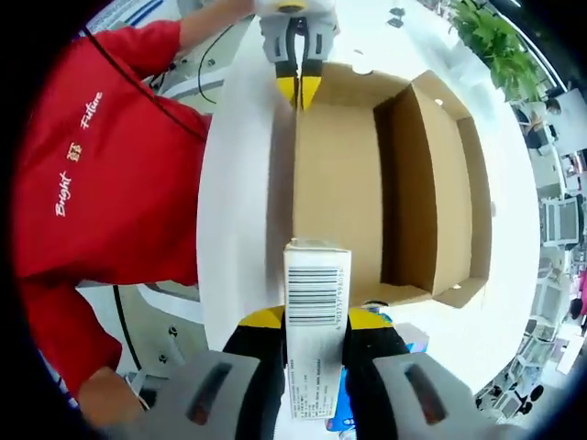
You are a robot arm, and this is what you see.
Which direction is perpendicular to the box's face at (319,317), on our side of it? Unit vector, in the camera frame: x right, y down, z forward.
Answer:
x=0.00, y=-0.08, z=-1.00
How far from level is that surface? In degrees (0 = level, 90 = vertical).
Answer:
1 degree
